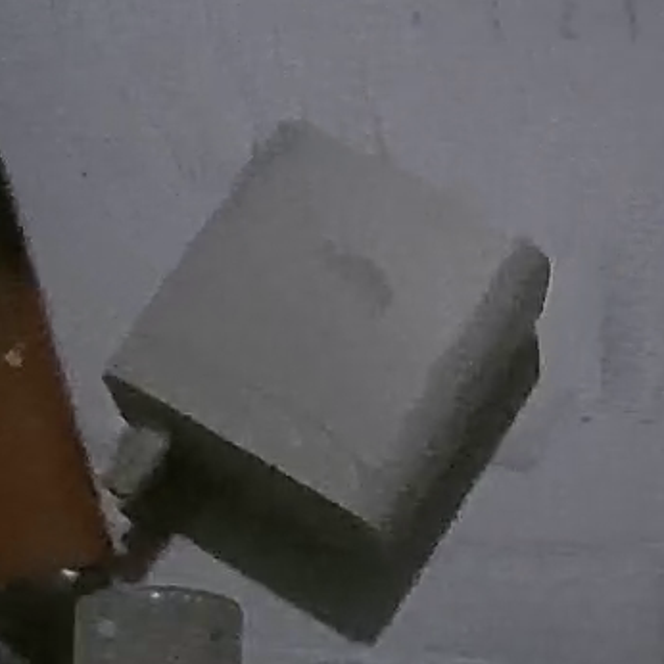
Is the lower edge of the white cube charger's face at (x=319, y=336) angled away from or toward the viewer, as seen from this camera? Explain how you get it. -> Normal (right, down, forward): [0.06, -0.41, -0.91]
Result: toward
